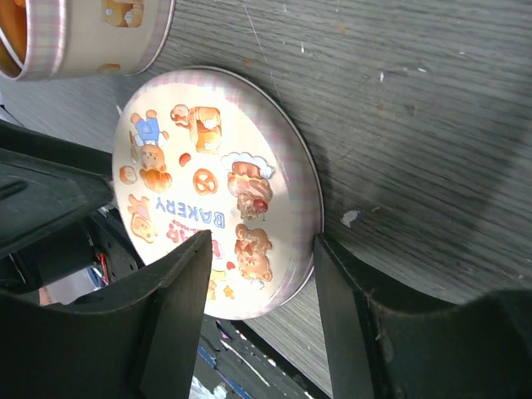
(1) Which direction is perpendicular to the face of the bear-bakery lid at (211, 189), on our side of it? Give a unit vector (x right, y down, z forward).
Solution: x=-0.54, y=0.29, z=-0.79
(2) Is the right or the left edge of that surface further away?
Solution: Left.
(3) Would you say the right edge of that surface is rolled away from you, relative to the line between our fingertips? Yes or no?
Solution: No.
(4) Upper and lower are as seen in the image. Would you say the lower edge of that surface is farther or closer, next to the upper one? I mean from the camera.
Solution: Farther.
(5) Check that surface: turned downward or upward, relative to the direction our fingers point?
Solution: Up.
